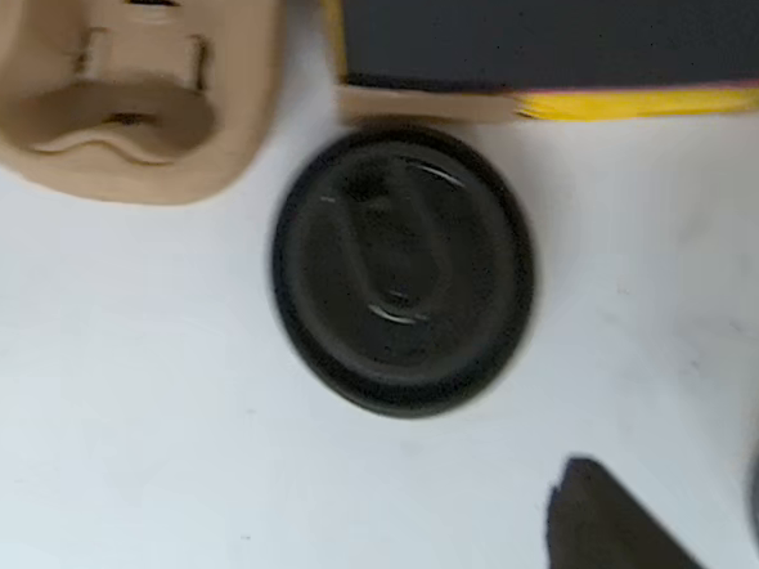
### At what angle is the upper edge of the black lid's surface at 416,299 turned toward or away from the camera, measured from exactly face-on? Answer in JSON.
{"direction": "away", "degrees": 7}

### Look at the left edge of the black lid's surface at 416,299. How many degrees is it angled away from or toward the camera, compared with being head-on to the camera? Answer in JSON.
{"direction": "none", "degrees": 0}

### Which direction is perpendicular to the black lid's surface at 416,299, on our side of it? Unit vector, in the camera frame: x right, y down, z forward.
x=-0.04, y=-0.13, z=-0.99

